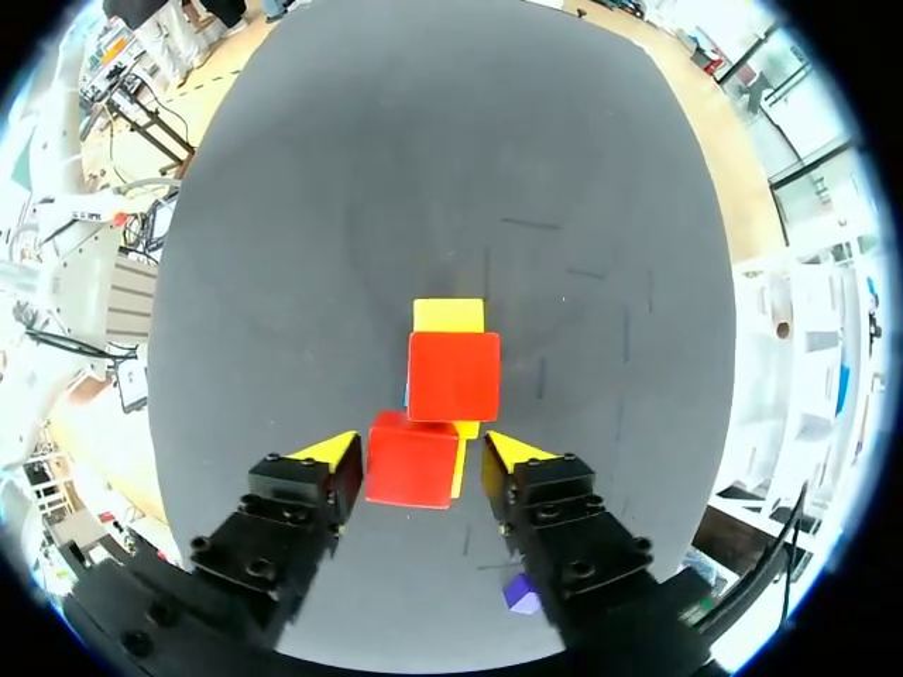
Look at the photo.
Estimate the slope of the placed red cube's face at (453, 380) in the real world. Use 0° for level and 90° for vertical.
1°

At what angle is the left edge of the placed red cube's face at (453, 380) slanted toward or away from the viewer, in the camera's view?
5° toward the viewer

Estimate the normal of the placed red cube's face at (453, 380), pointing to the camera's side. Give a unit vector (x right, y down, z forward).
x=0.08, y=-0.02, z=-1.00

